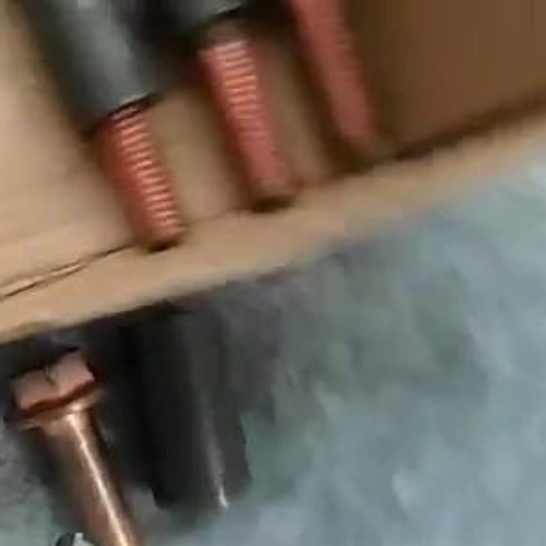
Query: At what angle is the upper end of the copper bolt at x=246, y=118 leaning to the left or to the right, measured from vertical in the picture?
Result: left by 18 degrees
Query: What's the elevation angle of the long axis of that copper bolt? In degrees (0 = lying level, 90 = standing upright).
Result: 3 degrees
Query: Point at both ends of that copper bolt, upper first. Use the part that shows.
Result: x=216, y=24 and x=275, y=207
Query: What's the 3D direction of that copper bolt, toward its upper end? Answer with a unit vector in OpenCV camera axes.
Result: x=-0.33, y=-0.94, z=-0.08
